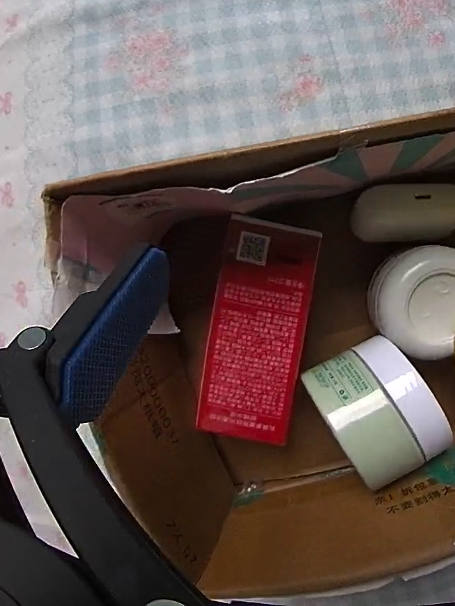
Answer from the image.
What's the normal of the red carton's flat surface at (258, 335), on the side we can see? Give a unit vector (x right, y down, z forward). x=-0.14, y=0.11, z=-0.98
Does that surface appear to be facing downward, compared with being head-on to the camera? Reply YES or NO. YES
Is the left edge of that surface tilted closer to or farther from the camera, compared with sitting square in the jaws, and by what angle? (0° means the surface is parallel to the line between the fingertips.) closer by 7°
